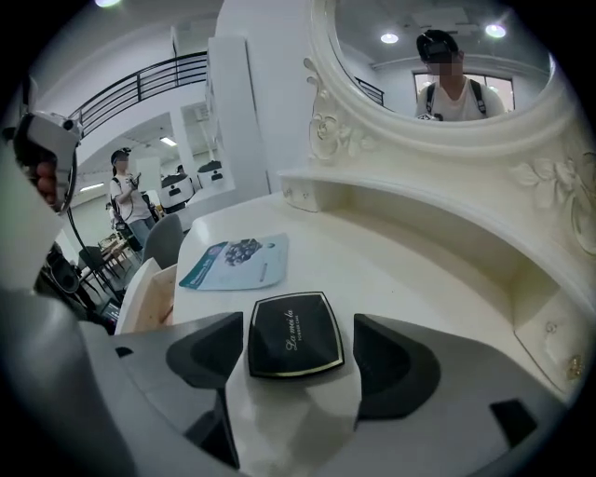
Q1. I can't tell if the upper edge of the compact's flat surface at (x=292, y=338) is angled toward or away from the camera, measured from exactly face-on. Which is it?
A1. away

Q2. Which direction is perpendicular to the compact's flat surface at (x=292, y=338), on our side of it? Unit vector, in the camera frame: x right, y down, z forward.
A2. x=-0.06, y=-0.87, z=-0.49

